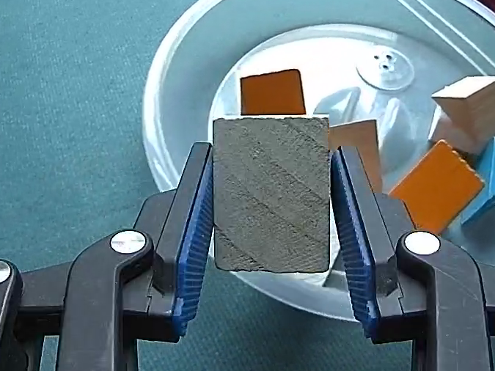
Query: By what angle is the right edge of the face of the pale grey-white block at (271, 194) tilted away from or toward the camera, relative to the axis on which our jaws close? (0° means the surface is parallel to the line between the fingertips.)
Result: Toward by 4°
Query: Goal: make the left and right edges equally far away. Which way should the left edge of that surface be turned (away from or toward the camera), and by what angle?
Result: Turn it toward the camera by 3°
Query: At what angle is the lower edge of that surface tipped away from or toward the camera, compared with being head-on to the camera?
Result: Away by 7°
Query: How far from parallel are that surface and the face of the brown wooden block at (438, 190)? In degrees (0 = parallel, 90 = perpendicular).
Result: 25°
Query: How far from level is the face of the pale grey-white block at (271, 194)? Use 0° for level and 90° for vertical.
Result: 34°
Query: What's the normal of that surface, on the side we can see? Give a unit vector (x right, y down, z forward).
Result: x=-0.11, y=0.10, z=-0.99
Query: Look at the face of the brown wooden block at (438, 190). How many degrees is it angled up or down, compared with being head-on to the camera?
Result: Down by 4°
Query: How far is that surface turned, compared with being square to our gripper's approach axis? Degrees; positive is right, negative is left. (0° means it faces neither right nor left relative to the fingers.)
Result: -33
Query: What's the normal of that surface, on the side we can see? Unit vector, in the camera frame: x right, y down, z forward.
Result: x=-0.52, y=0.04, z=-0.85
